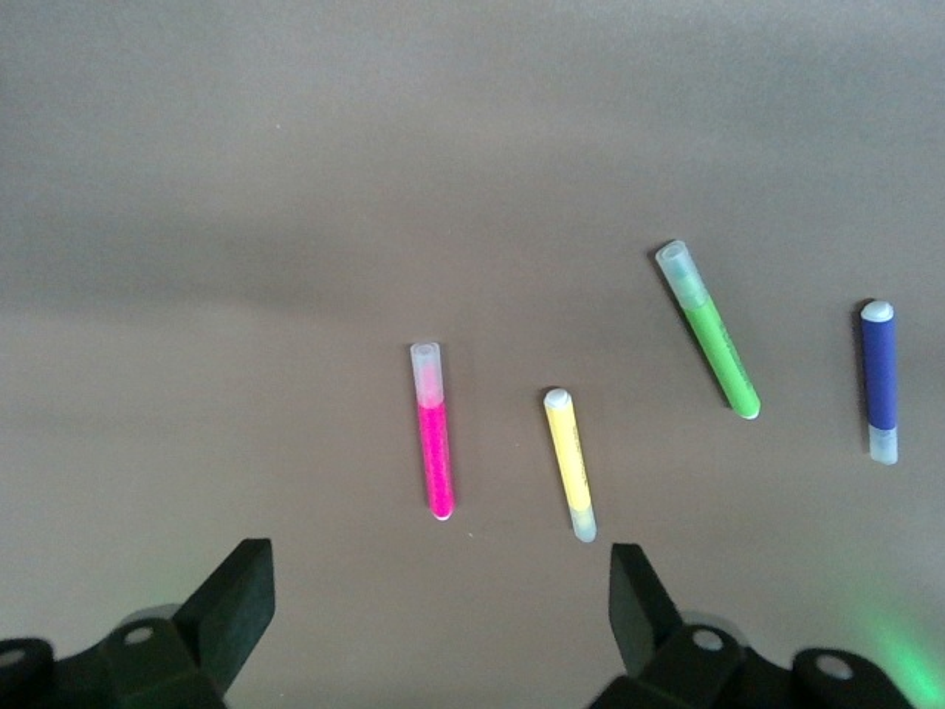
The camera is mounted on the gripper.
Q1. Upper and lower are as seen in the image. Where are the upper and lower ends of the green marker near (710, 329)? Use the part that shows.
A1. (667, 244) and (753, 418)

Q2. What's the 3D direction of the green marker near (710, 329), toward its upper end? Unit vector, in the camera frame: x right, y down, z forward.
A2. [-0.55, -0.69, -0.47]

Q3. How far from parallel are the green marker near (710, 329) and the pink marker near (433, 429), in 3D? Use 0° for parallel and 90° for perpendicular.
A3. 31 degrees

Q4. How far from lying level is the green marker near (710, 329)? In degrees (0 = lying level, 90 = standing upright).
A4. 1 degree

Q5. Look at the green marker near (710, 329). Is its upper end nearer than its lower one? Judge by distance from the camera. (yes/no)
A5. yes

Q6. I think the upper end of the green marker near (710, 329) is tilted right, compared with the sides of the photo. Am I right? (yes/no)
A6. no

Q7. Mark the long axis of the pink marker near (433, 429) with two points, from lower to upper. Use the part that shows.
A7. (442, 519) and (424, 342)

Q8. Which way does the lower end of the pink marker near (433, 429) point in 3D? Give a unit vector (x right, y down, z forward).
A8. [0.04, 0.85, 0.53]

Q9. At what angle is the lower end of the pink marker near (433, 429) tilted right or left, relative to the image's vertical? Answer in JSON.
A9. {"direction": "right", "degrees": 6}

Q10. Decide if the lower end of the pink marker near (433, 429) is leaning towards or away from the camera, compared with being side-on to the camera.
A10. away

